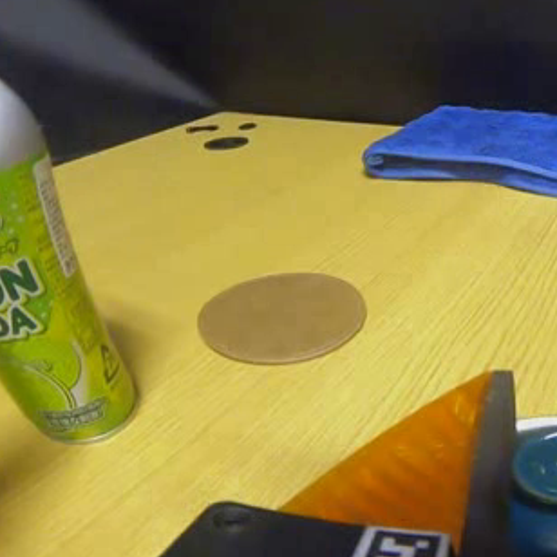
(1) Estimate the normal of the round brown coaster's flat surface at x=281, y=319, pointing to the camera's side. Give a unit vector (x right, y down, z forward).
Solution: x=-0.13, y=-0.86, z=-0.49
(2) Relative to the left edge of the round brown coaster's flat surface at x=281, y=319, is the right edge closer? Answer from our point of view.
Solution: yes
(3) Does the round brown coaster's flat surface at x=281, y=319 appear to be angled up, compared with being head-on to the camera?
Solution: yes
